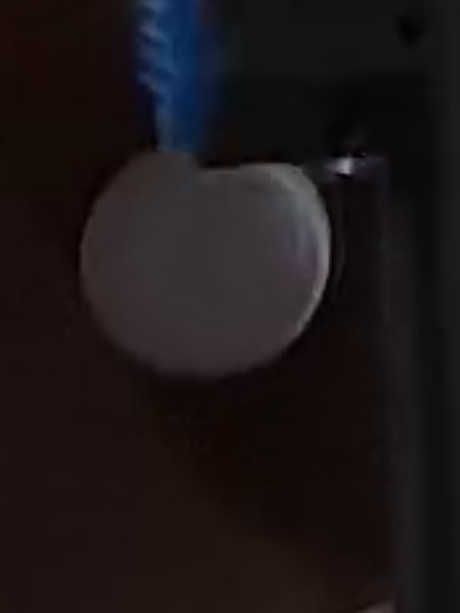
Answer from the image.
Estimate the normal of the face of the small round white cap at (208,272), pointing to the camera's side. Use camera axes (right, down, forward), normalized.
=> [-0.31, 0.08, -0.95]
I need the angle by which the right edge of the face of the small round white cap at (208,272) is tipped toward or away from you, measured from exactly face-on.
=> 19 degrees toward me
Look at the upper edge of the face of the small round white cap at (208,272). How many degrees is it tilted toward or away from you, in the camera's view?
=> 3 degrees toward me
